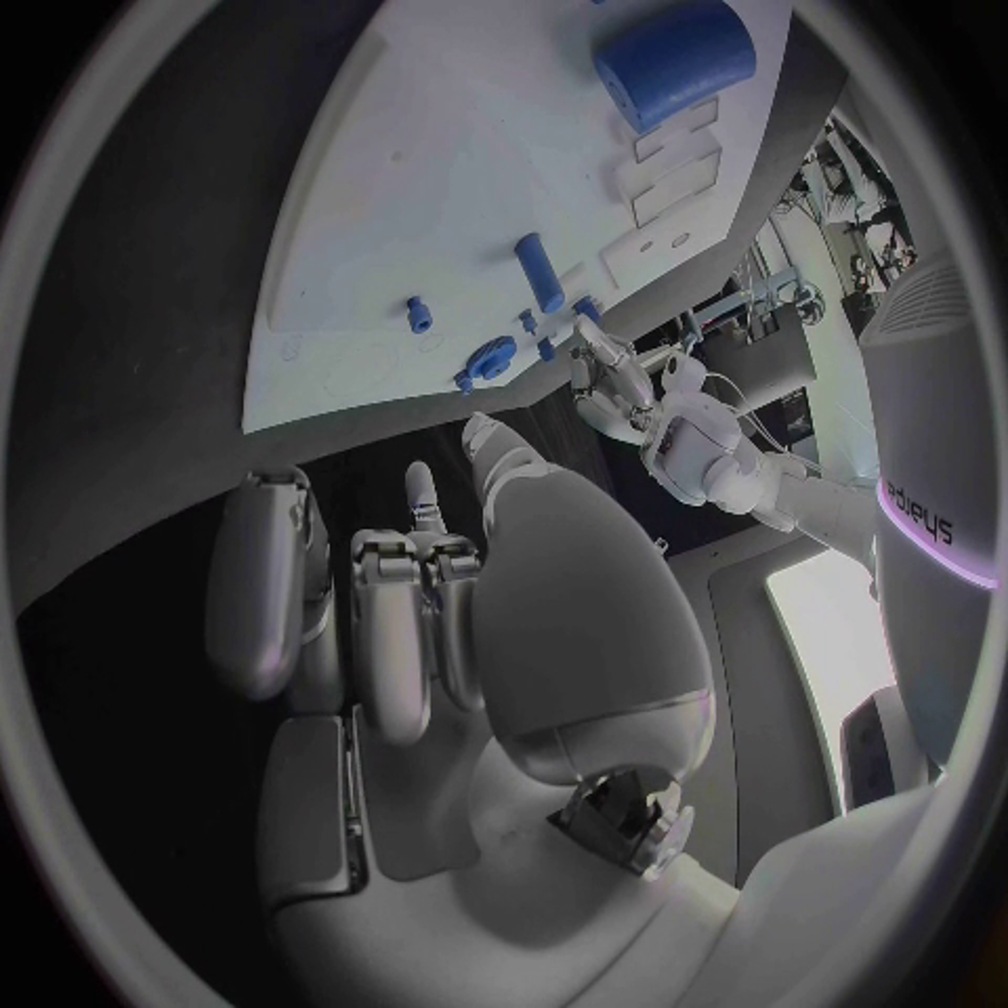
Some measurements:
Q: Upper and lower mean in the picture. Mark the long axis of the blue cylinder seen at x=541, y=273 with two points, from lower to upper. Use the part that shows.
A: x=556, y=309 and x=523, y=238
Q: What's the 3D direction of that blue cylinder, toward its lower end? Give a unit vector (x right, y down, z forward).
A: [0.43, 0.89, 0.14]
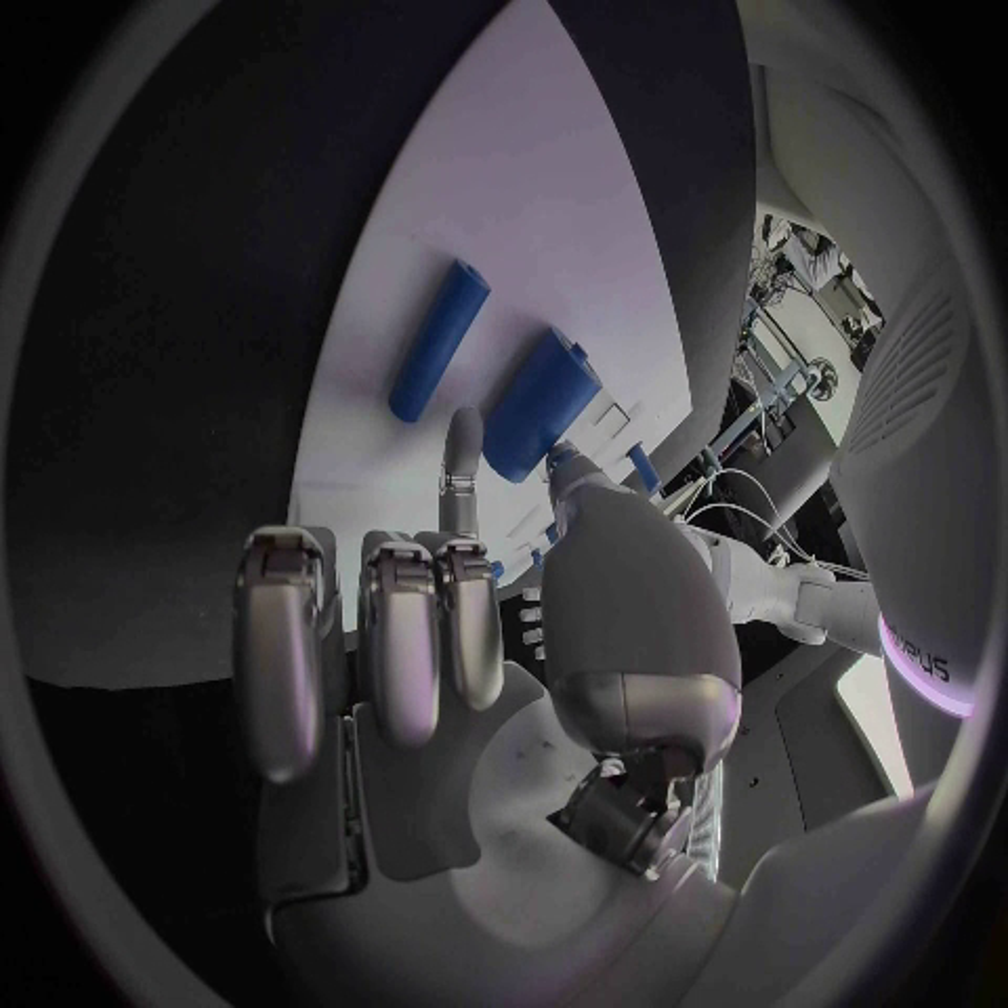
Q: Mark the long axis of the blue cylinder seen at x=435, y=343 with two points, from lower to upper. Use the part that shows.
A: x=400, y=418 and x=475, y=270
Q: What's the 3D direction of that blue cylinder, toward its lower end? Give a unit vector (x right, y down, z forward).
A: [-0.61, 0.58, 0.54]
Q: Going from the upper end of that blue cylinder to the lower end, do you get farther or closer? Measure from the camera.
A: Farther.
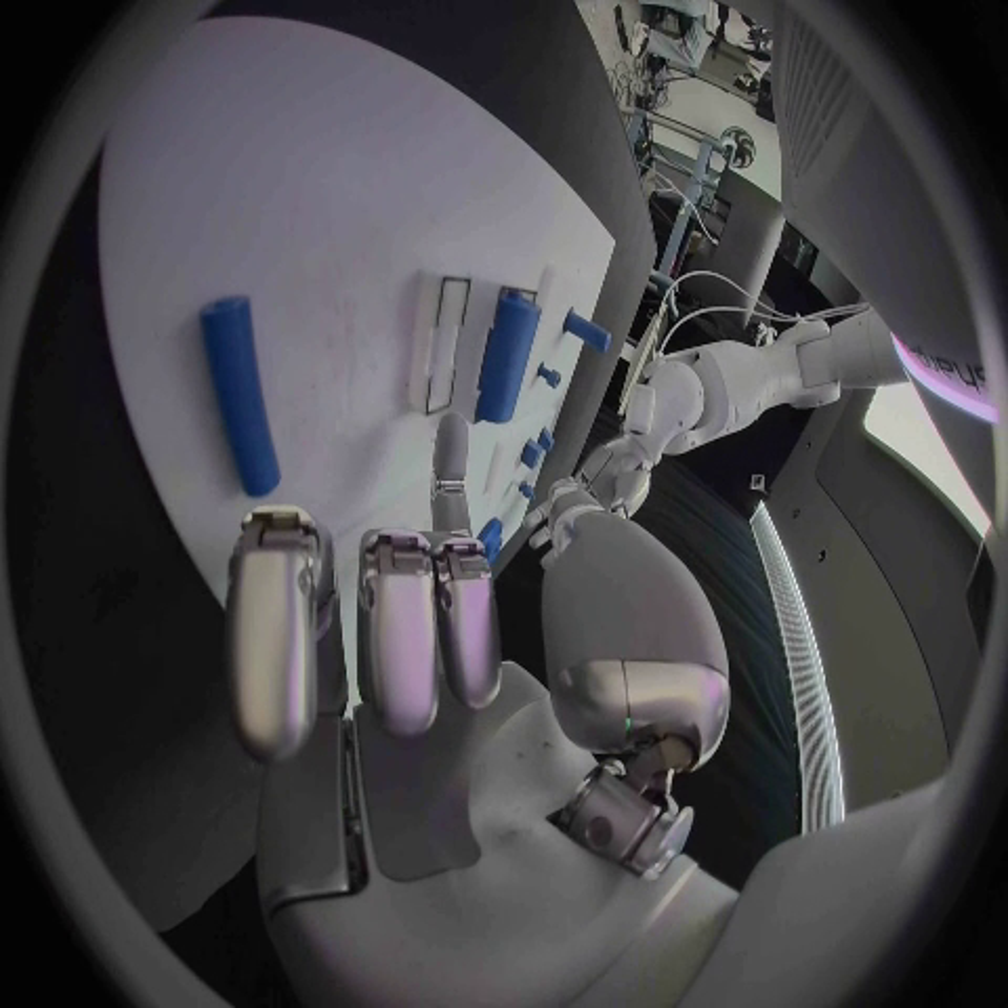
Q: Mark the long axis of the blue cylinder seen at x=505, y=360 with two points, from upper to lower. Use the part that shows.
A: x=521, y=294 and x=490, y=425
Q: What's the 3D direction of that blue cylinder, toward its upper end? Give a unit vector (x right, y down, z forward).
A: [0.26, -0.70, -0.66]
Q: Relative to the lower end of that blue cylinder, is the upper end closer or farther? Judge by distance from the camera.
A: Closer.
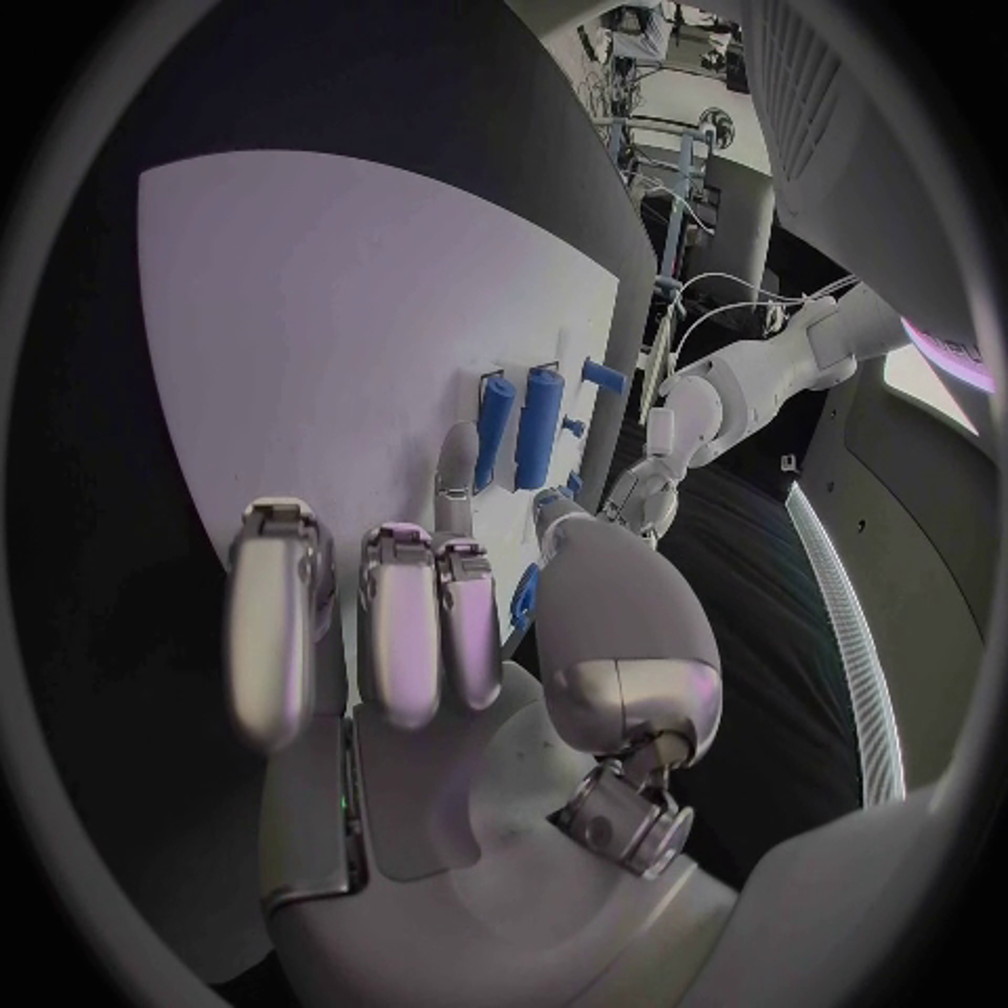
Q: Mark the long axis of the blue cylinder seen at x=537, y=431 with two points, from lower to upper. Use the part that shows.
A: x=525, y=491 and x=549, y=370
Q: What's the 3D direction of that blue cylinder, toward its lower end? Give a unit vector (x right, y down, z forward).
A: [-0.16, 0.80, 0.58]
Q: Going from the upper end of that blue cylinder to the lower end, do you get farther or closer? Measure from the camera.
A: Farther.
